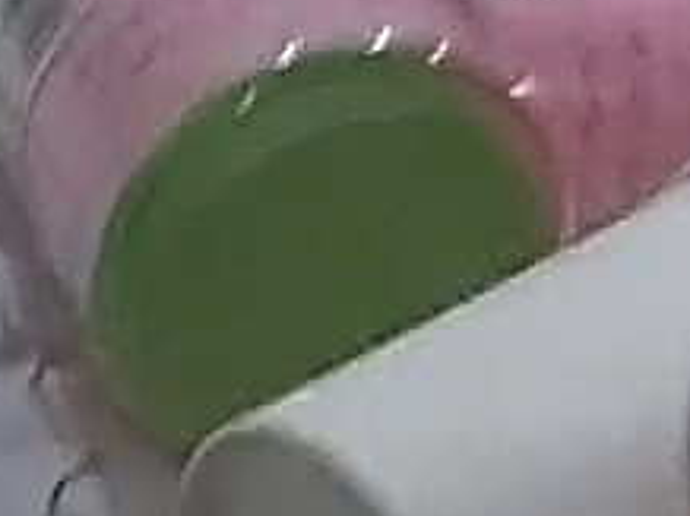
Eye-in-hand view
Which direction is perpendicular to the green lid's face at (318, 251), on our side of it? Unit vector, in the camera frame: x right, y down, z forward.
[0.32, 0.48, -0.81]
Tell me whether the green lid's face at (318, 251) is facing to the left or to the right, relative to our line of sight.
Right.
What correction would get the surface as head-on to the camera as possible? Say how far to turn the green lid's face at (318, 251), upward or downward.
Turn it 30° up.
